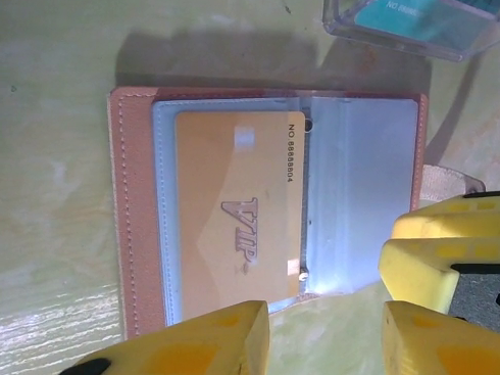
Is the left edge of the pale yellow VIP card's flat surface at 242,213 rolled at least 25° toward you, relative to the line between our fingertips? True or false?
True.
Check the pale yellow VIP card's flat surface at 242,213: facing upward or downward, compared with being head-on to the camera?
Down.
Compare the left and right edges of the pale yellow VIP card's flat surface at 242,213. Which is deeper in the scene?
Right.
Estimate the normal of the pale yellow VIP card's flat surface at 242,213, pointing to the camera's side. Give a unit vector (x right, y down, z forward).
x=0.41, y=0.22, z=-0.89
